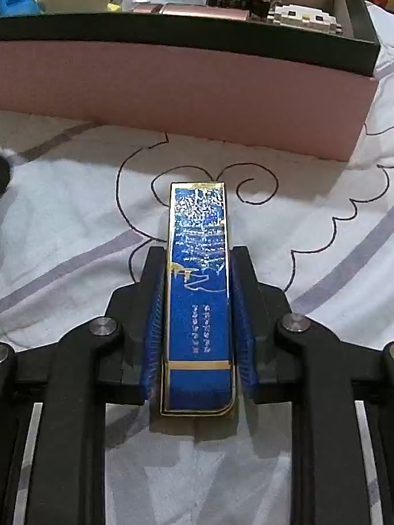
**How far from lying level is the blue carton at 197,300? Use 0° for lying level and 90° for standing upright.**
2 deg

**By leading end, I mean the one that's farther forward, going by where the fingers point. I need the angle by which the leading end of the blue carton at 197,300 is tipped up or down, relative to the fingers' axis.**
up by 38 deg

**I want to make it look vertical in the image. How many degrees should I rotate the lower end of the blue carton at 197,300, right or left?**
0 deg

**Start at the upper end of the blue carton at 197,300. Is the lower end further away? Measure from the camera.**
no

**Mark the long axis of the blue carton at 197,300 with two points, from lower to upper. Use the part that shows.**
196,415 and 197,182

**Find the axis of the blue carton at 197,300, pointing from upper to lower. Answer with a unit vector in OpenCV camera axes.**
[-0.01, 0.92, -0.38]

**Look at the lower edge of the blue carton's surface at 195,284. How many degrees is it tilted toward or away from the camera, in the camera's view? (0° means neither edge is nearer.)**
toward by 20 deg

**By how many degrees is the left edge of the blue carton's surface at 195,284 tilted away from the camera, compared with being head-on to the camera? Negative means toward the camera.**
2

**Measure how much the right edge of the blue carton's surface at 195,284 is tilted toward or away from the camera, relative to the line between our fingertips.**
toward by 2 deg

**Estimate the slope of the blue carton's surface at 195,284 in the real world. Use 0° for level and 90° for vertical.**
1 deg

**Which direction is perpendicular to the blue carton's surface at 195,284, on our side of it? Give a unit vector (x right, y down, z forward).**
[-0.03, -0.40, -0.91]

